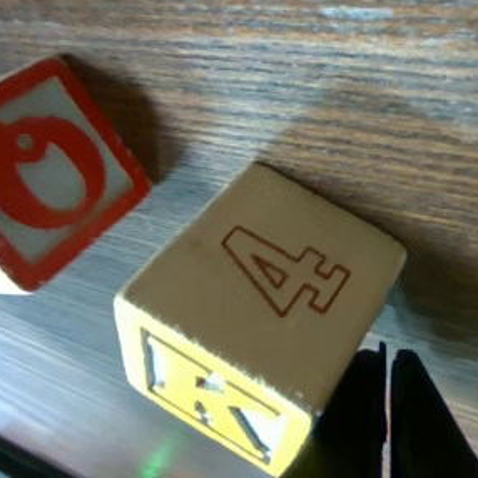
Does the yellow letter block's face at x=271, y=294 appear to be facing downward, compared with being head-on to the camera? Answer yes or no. no
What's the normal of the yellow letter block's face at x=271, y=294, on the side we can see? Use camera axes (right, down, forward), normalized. [0.01, -0.52, -0.85]
